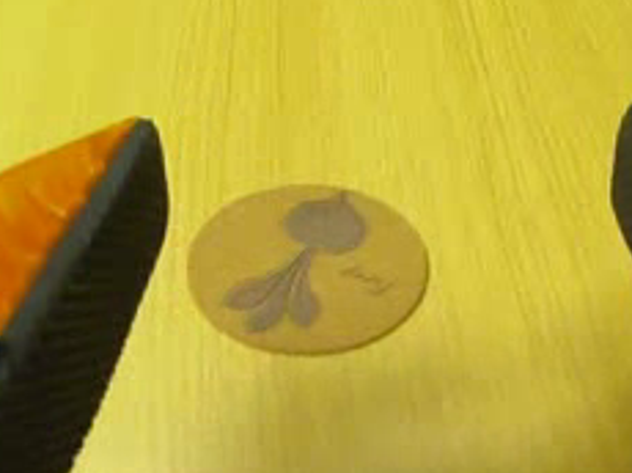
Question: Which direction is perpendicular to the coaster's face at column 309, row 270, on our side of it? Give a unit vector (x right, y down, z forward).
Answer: (-0.07, -0.48, -0.87)

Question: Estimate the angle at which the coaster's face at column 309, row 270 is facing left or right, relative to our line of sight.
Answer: left by 5 deg

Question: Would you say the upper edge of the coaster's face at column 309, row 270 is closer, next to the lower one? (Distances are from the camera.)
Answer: nope

